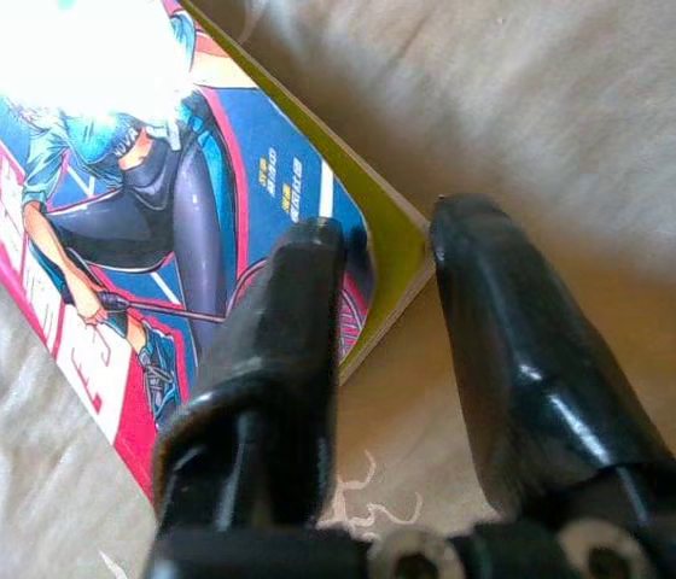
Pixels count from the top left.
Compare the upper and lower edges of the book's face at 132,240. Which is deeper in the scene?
The lower edge.

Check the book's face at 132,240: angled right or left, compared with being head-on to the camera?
Left.

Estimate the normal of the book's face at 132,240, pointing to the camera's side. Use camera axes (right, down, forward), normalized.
x=-0.54, y=0.24, z=-0.80

